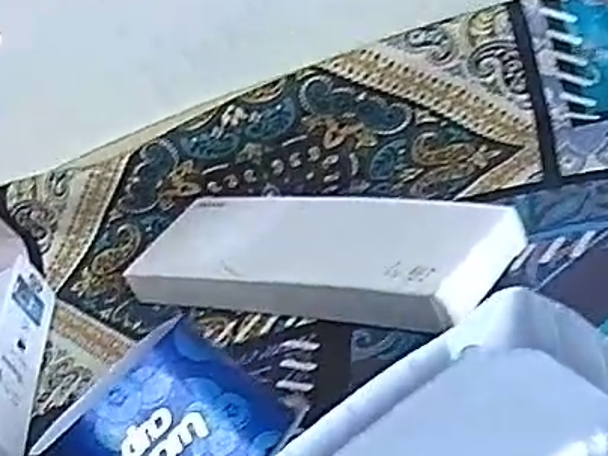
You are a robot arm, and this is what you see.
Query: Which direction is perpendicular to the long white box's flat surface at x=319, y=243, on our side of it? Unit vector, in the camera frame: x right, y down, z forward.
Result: [-0.42, -0.77, -0.48]
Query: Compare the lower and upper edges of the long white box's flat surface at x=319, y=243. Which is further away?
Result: upper
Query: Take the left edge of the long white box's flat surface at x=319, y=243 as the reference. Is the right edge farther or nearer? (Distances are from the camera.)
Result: nearer
